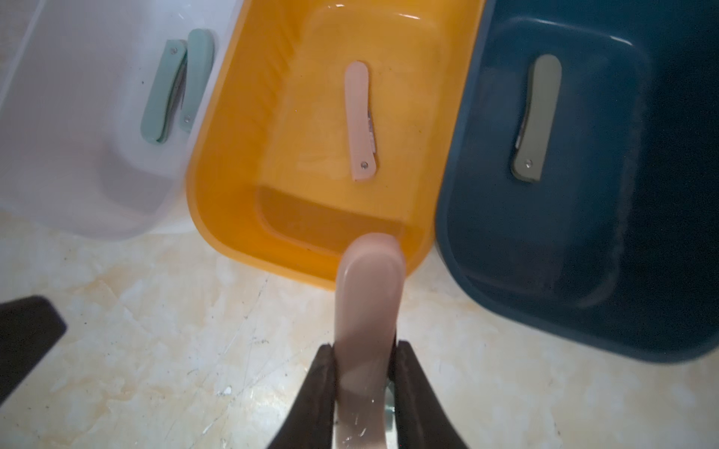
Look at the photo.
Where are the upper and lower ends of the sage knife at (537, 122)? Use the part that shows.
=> (550, 53) and (526, 181)
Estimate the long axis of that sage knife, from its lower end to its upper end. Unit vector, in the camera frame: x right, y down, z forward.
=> [0.27, -0.96, 0.10]
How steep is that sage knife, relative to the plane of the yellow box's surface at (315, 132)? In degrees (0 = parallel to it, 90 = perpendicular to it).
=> 0 degrees
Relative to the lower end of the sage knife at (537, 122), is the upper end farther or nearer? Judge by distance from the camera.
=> Farther
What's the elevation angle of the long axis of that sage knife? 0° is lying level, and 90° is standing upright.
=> 1 degree
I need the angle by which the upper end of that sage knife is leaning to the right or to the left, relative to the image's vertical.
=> 11 degrees right
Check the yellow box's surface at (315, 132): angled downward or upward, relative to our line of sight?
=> Up
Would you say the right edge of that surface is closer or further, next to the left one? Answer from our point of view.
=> Closer
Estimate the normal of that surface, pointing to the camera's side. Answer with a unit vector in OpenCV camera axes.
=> [-0.08, -0.12, -0.99]
